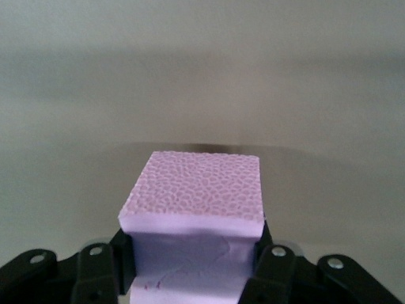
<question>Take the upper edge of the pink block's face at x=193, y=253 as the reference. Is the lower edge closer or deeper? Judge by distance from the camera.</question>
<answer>Deeper</answer>
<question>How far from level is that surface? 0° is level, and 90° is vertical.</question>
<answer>4 degrees</answer>
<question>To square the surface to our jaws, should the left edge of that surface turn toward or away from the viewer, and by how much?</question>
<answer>Turn it toward the viewer by 4 degrees</answer>
